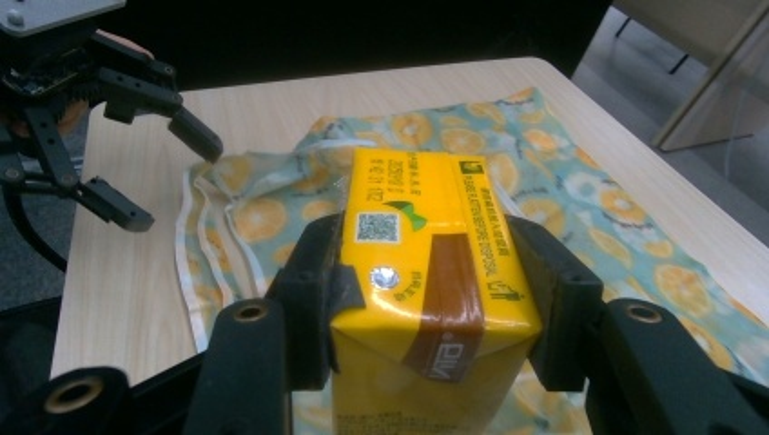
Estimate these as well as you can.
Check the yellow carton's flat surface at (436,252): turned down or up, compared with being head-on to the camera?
Up
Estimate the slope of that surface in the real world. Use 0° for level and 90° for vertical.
3°
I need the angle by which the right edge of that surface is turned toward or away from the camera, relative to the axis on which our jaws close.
Away by 5°
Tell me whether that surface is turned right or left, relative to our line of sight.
Right
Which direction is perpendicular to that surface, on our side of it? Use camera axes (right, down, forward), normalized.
[0.10, -0.68, -0.73]
